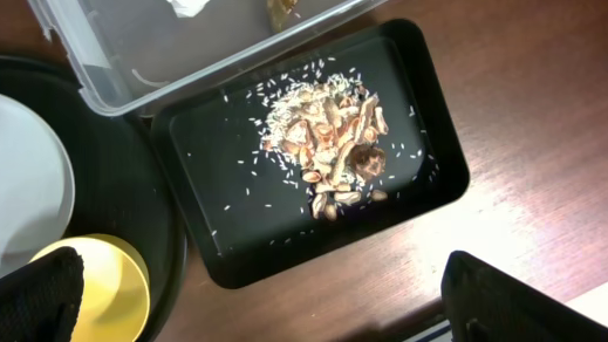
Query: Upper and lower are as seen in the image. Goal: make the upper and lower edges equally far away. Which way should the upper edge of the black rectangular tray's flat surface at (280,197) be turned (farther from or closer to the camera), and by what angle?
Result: Turn it farther from the camera by 13°
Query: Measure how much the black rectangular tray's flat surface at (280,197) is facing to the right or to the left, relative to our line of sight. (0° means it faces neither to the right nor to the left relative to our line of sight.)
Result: Right by 5°
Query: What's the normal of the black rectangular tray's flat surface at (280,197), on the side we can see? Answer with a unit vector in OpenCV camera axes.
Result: (0.15, 0.16, -0.98)
